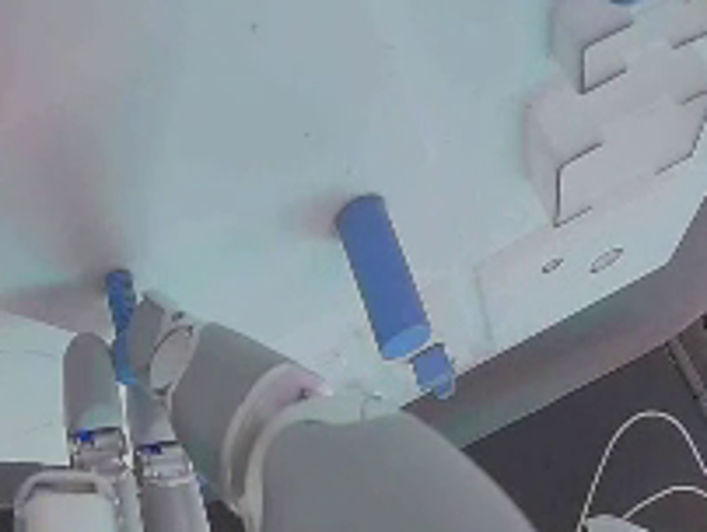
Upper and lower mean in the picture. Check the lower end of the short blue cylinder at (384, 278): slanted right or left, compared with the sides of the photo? right
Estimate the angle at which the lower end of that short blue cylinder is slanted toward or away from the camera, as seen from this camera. toward the camera by 29 degrees
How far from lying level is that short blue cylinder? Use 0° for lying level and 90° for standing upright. 86 degrees
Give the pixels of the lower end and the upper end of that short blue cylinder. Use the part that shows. (411, 354) and (355, 201)
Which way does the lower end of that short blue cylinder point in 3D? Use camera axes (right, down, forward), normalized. x=0.34, y=0.79, z=-0.51
